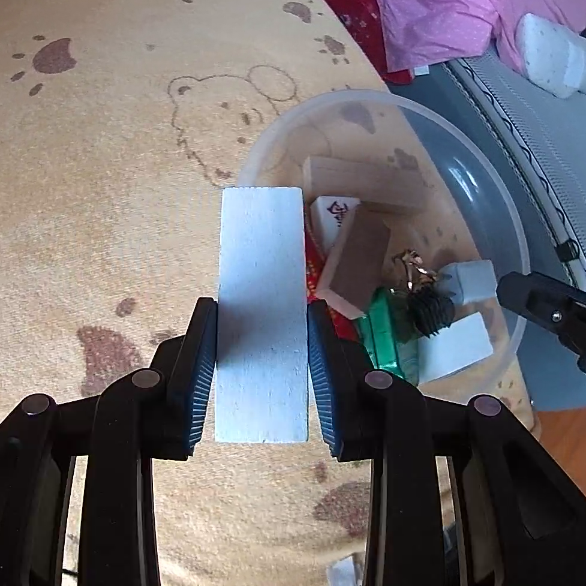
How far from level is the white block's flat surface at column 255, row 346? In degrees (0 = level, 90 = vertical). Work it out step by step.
Normal (right, down, forward): (0.11, -0.17, -0.98)
Up: (0.29, -0.17, -0.94)
Result: 10°
